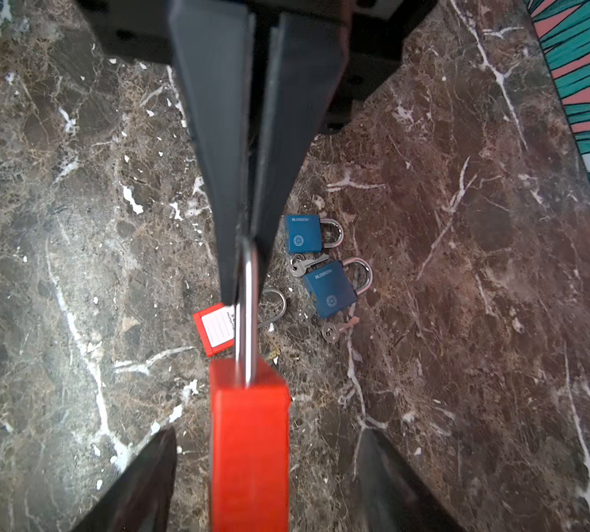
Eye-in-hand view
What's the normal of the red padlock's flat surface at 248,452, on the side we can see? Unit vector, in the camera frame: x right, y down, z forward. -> [0.28, -0.03, -0.96]
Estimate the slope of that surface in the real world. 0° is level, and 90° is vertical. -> 11°
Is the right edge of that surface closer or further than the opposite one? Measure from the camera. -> Further
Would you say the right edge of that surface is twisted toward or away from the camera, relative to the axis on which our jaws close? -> Away
